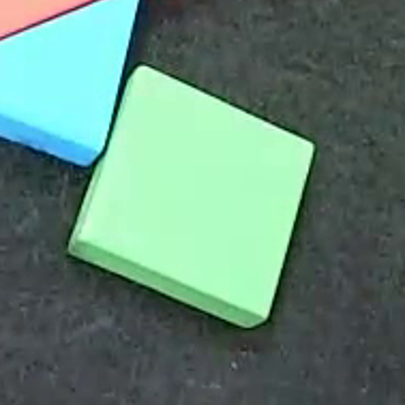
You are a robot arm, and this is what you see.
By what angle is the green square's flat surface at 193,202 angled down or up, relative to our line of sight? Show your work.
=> Normal (right, down, forward): (0.39, -0.36, -0.85)
Result: up by 23 degrees
